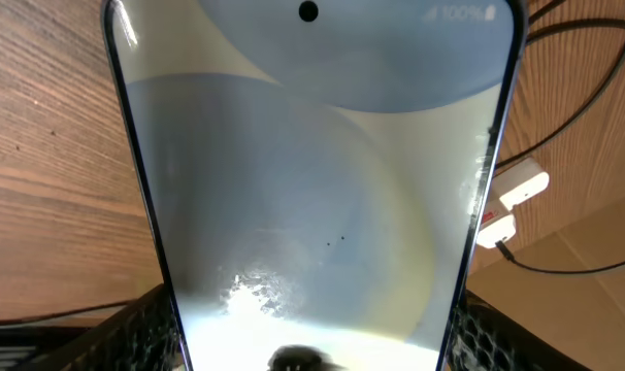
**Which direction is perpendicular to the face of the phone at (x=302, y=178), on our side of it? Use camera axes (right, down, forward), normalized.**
x=-0.04, y=0.38, z=-0.92

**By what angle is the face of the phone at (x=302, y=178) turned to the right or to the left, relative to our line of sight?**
4° to the left

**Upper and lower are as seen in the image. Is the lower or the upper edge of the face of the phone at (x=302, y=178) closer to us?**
the upper edge

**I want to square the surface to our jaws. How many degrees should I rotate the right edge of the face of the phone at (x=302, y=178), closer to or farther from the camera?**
turn it 1° farther from the camera

